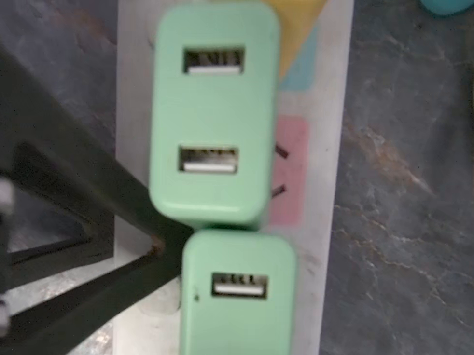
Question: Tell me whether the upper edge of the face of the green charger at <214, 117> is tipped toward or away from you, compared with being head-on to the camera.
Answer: away

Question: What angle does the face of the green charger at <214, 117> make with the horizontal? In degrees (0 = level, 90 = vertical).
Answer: 6°

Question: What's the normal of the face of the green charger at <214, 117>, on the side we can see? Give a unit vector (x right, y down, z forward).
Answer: [-0.01, -0.24, -0.97]

